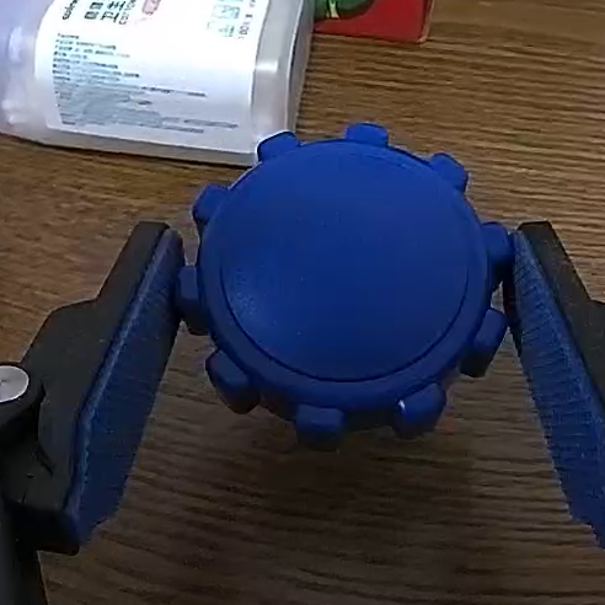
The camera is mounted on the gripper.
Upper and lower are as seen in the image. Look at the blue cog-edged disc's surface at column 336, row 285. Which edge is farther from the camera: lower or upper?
The upper edge.
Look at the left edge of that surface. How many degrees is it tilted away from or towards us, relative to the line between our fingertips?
Towards us by 1 degree.
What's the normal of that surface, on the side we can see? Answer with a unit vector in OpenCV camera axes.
[-0.03, -0.26, -0.97]
